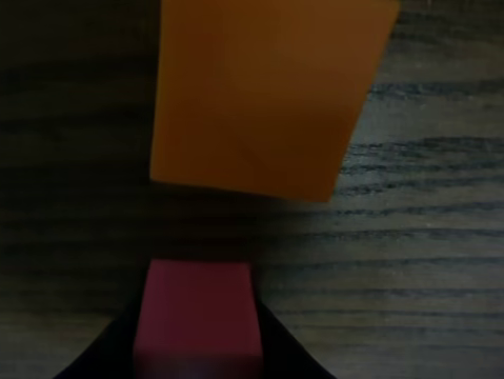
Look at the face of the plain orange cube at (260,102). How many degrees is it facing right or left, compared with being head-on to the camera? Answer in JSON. {"direction": "right", "degrees": 7}
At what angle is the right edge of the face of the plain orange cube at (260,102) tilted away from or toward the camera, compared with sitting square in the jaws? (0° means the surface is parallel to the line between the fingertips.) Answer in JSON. {"direction": "away", "degrees": 1}
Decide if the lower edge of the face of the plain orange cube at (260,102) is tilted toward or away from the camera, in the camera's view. Away.
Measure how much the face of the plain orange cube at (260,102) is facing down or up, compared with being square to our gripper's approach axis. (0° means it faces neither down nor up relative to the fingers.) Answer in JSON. {"direction": "down", "degrees": 2}
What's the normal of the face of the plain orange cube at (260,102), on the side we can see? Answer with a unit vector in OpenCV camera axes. x=0.09, y=0.48, z=-0.87
